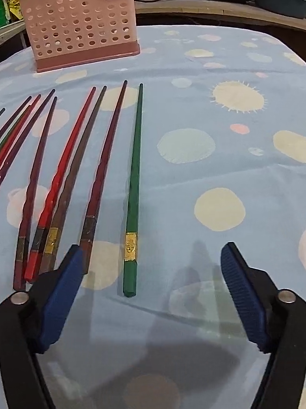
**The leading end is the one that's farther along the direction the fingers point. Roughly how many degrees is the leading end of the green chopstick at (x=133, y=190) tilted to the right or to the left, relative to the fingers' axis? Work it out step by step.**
Ends: upper (x=141, y=83); lower (x=128, y=297)
Axis, lower to upper (right, down, forward): (0.00, -0.81, 0.58)
Fingers: (0.00, -0.32, 0.95)
Result: 0°

